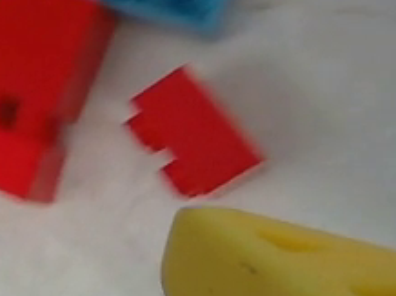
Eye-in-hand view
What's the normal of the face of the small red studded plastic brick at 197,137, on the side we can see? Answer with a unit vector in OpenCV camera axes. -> x=-0.13, y=-0.07, z=-0.99
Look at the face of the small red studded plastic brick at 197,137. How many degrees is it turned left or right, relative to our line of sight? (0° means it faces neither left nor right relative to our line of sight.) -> left by 8 degrees
